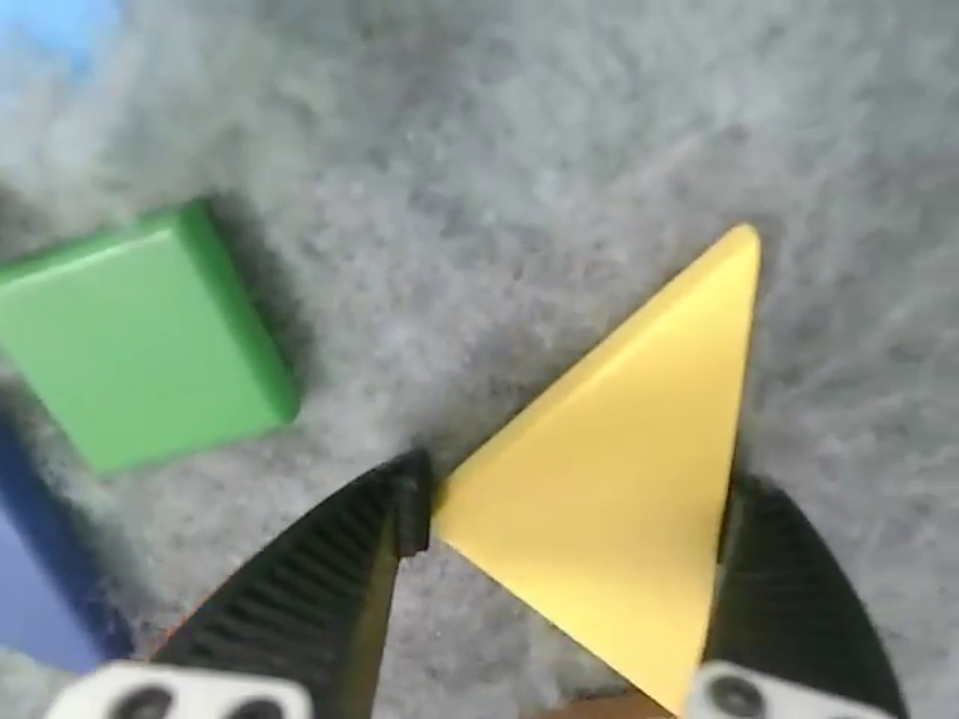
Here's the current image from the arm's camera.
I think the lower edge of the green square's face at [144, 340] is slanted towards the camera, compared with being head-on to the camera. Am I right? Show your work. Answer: Normal (right, down, forward): x=-0.02, y=0.48, z=-0.87
Result: no
